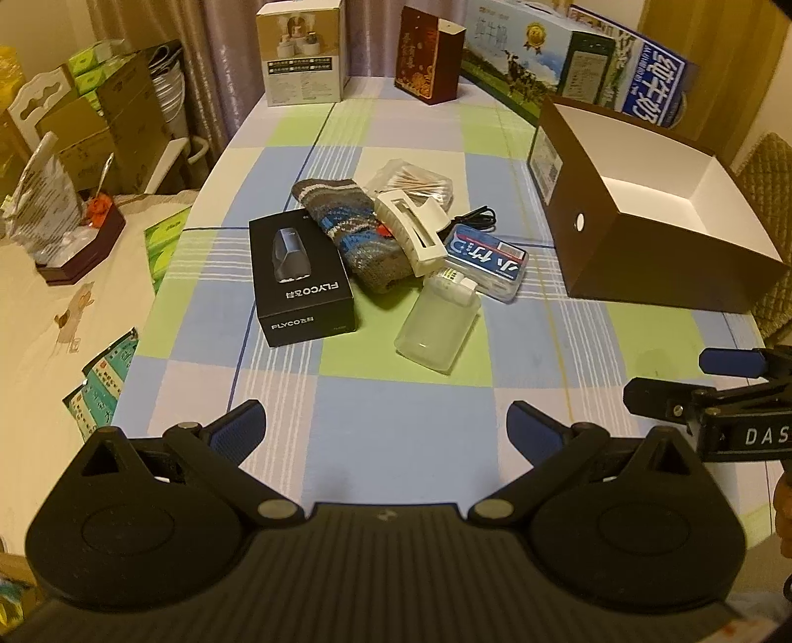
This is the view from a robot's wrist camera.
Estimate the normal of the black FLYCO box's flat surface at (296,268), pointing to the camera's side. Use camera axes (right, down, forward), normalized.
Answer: (0.05, -0.55, -0.83)
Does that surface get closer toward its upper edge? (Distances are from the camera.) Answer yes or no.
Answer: no
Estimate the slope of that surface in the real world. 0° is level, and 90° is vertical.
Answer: 3°
